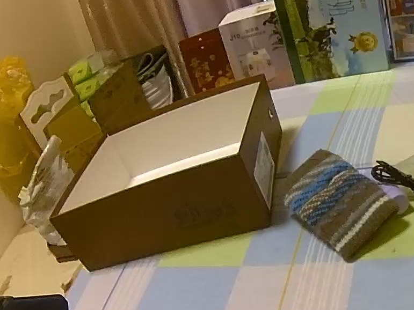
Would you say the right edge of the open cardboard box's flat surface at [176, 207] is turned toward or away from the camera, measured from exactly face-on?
Toward

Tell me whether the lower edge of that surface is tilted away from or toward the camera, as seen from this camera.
Away

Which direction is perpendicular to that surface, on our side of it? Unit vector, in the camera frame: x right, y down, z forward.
x=-0.23, y=0.53, z=-0.81

